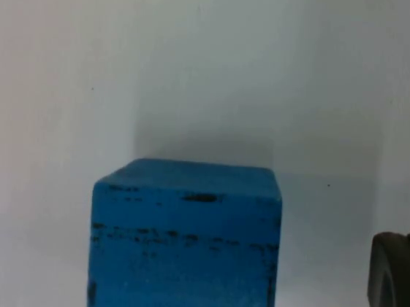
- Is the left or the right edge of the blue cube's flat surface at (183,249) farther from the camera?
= left
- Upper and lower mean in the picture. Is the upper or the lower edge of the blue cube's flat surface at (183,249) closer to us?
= upper
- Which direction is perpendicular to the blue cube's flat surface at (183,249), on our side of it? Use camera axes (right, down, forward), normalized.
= (-0.12, 0.09, -0.99)
